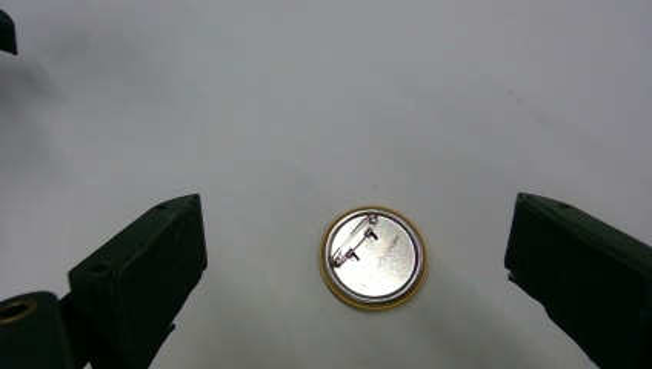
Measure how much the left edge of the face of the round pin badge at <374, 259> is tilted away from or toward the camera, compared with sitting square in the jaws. Away by 4 degrees
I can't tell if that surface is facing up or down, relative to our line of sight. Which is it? Up
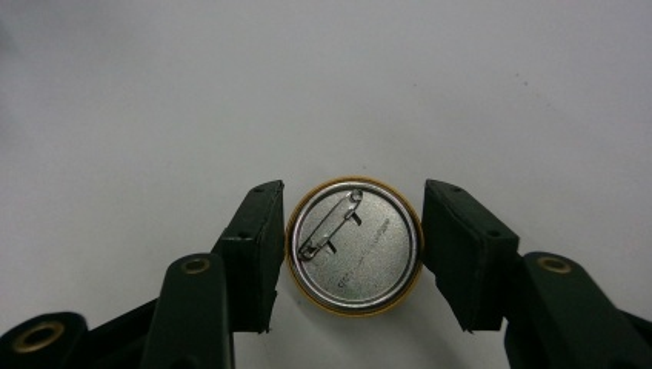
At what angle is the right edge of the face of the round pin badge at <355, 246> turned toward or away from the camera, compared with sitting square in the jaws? Toward by 4 degrees
